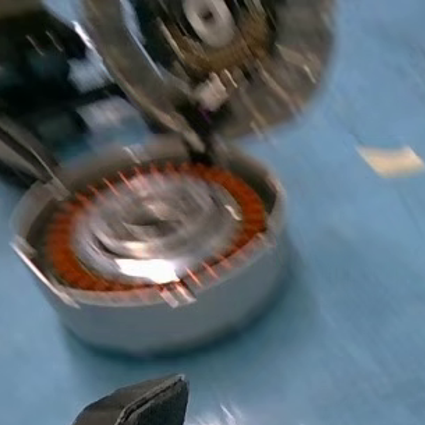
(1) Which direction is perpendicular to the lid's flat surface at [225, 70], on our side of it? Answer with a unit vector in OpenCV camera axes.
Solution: (-0.13, 0.49, -0.86)
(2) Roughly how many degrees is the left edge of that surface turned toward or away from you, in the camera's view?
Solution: away by 7 degrees
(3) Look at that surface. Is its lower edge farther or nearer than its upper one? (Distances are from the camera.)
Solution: farther
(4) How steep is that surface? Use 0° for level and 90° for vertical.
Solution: 84 degrees
